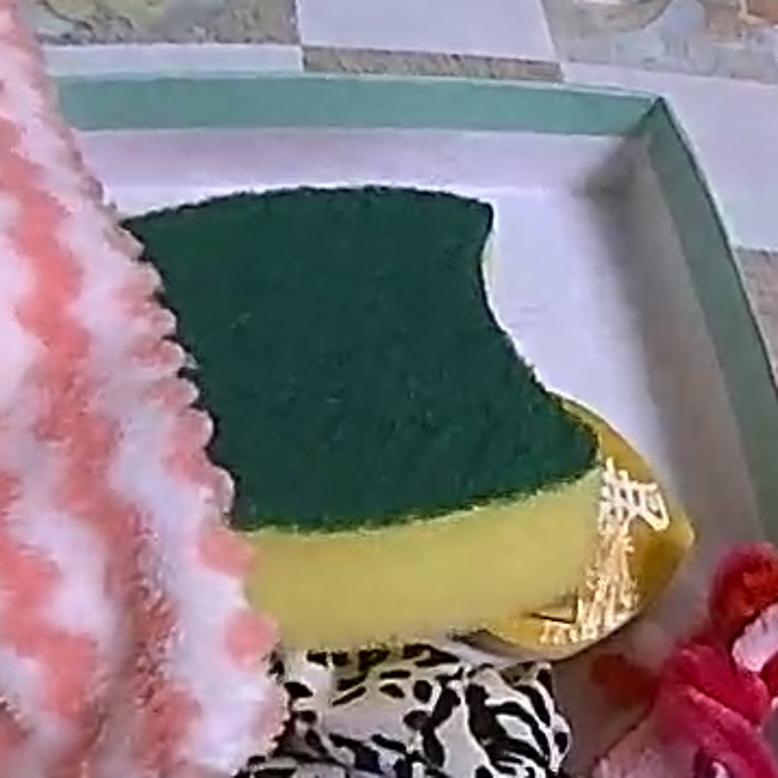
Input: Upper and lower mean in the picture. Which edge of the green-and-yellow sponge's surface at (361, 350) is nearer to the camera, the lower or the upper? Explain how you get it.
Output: Normal (right, down, forward): (0.04, -0.81, -0.59)
Result: Lower
